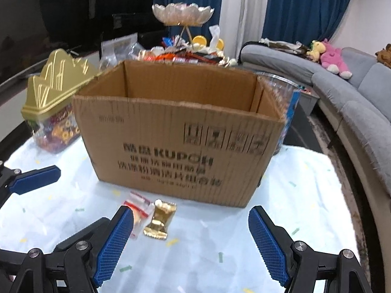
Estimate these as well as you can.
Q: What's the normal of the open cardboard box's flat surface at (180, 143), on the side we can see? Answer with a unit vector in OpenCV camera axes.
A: x=-0.15, y=0.64, z=-0.75
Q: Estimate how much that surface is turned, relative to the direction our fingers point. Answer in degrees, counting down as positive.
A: 29
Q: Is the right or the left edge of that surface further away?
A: the left edge
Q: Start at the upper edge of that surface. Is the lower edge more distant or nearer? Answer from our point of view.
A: more distant
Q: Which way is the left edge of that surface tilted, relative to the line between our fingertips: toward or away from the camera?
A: away from the camera
